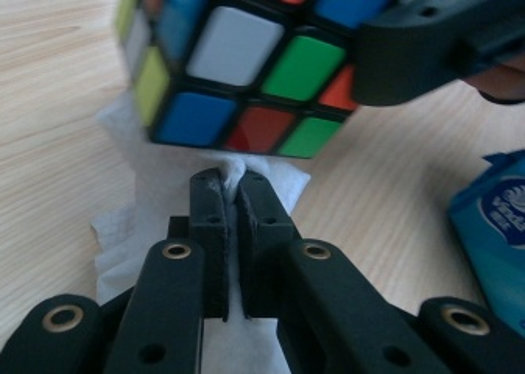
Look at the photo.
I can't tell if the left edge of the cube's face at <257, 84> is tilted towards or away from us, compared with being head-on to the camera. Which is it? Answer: Towards us.
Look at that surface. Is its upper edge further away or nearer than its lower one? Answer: Nearer.
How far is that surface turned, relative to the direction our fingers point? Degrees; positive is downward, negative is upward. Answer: 36
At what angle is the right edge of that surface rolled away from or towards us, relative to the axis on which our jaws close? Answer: Away from us by 15°.
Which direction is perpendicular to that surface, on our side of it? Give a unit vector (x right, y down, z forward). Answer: x=0.37, y=0.78, z=-0.51
